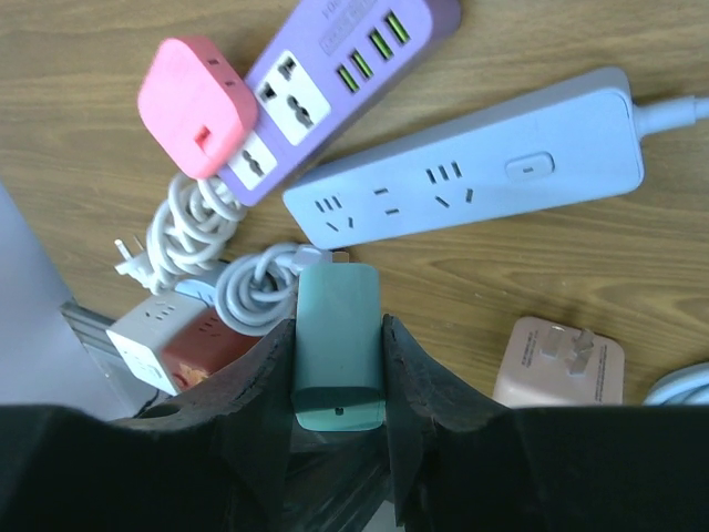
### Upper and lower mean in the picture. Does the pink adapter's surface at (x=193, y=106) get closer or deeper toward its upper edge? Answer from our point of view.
Closer.

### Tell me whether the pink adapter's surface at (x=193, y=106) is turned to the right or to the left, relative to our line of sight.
Left.

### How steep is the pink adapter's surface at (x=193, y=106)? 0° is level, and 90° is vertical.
2°.

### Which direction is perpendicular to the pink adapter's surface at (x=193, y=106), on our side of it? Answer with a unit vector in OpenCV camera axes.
[-0.44, 0.53, -0.72]

